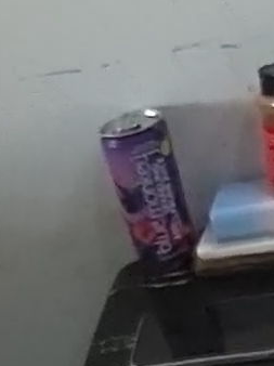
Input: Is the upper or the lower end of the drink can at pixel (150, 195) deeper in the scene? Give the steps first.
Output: Ends: upper (127, 113); lower (174, 278)
Axis, lower to upper (right, down, forward): (-0.27, -0.88, -0.39)
Result: the lower end
